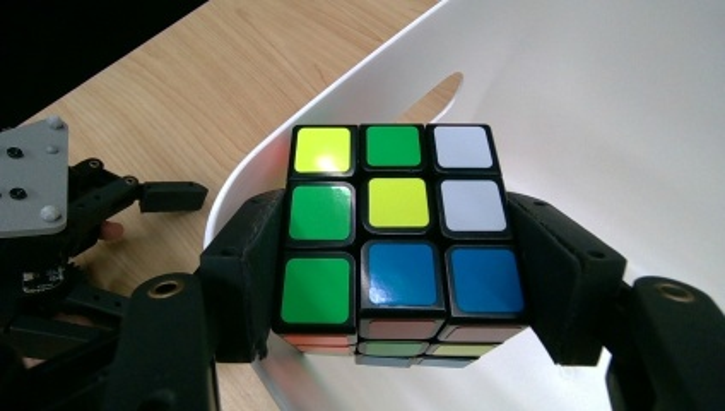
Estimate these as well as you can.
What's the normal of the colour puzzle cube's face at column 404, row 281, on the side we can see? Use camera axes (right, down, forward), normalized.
[0.00, -0.45, -0.89]
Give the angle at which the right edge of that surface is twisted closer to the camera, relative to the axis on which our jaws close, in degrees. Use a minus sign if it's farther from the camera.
1
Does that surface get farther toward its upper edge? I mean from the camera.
yep
